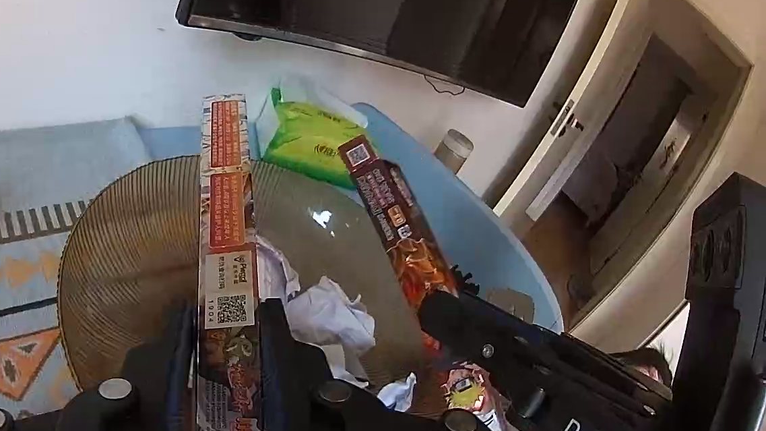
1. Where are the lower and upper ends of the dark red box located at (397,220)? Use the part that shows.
(437,304) and (352,138)
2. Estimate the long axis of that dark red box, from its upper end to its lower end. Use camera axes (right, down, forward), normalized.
[0.43, 0.83, -0.36]
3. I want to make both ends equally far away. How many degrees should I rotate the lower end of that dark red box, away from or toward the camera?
Turn it 20° away from the camera
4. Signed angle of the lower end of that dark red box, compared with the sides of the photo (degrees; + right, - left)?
27
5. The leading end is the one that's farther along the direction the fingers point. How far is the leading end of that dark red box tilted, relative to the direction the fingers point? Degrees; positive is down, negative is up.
-42
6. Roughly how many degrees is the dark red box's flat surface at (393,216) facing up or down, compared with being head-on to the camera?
17° up
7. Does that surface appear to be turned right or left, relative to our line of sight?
Left
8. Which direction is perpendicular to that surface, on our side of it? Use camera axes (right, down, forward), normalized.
[-0.20, -0.30, -0.93]
